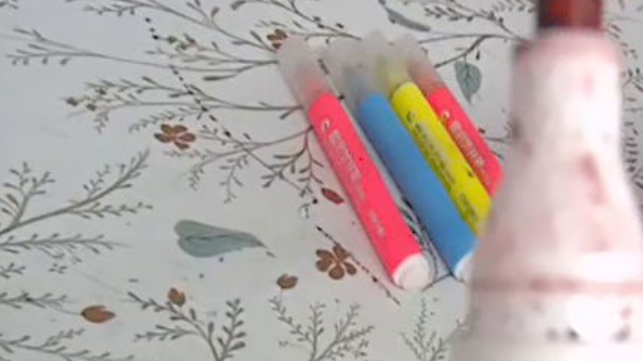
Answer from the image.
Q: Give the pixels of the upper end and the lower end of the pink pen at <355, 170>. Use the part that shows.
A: <287, 39> and <418, 290>
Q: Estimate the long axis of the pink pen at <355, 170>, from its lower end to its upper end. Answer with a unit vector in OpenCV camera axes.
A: (-0.34, -0.66, 0.67)
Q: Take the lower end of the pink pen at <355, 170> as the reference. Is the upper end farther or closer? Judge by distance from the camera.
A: farther
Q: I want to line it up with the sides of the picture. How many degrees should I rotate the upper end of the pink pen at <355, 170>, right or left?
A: turn it 28 degrees right
